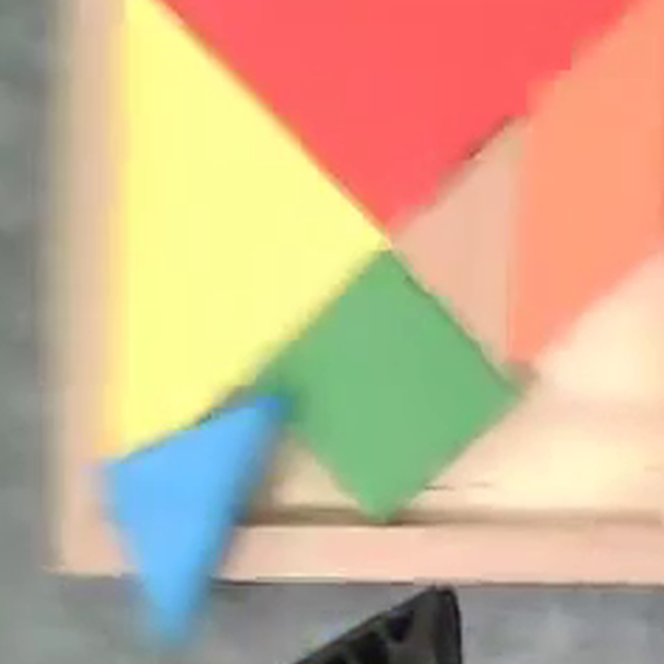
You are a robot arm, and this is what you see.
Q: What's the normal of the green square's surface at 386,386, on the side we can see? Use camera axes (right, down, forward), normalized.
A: x=-0.18, y=-0.13, z=-0.97
